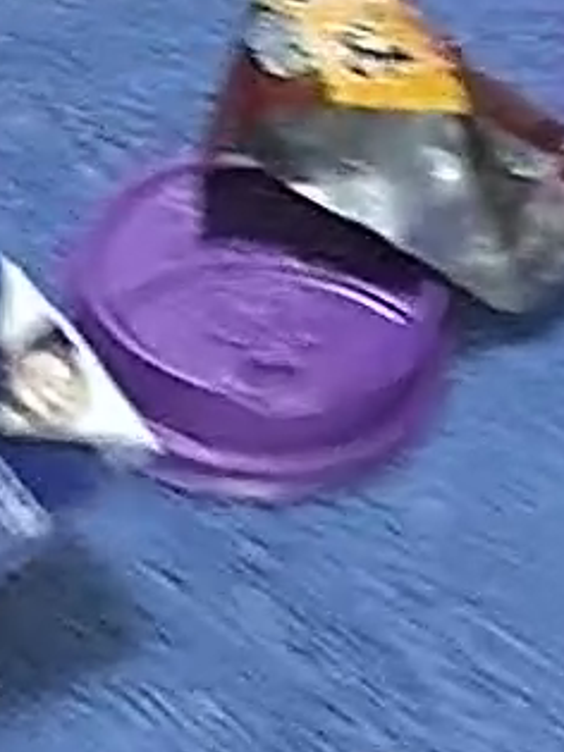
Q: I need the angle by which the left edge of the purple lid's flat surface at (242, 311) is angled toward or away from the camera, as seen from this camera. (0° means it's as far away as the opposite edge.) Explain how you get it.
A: Normal (right, down, forward): (0.14, -0.63, -0.76)
Result: 9 degrees toward the camera
